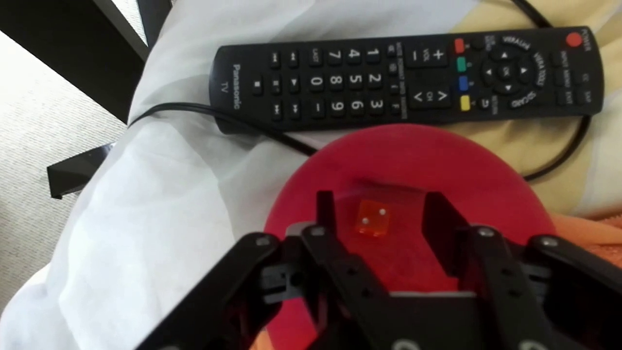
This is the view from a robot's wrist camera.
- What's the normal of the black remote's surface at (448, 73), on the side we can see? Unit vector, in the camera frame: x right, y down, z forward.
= [-0.03, -0.13, -0.99]
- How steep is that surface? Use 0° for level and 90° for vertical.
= 3 degrees.
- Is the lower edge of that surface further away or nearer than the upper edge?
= Nearer.
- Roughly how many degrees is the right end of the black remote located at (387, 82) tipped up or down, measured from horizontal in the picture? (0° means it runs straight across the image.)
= 2 degrees up.
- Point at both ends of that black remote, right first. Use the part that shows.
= (607, 73) and (209, 89)
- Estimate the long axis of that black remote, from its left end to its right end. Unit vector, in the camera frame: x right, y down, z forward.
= [1.00, -0.03, -0.05]
